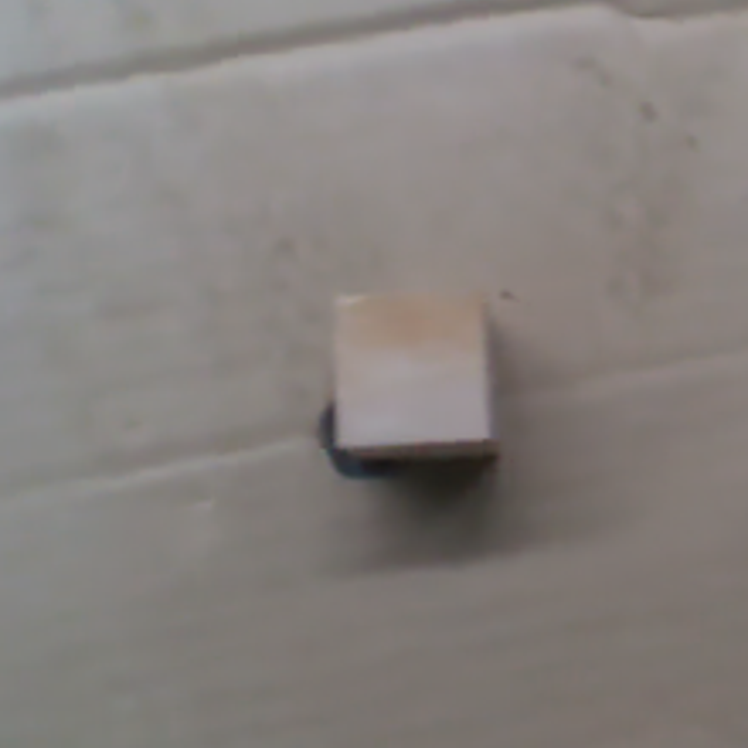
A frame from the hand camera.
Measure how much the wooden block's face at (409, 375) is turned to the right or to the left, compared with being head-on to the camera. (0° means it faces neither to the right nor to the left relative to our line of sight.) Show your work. Normal (right, down, forward): [-0.14, -0.21, -0.97]
Result: 7 degrees to the left
